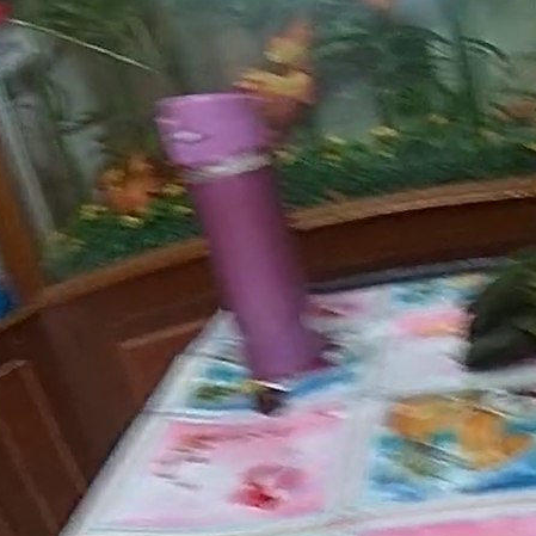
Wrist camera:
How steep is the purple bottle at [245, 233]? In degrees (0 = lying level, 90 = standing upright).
87 degrees
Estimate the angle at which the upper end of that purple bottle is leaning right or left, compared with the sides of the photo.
left by 16 degrees
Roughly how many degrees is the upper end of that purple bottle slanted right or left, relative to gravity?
left by 2 degrees
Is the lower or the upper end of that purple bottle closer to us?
the upper end
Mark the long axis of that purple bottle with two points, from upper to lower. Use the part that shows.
[202, 87] and [288, 382]
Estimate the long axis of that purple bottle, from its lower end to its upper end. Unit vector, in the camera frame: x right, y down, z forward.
(-0.26, -0.94, -0.22)
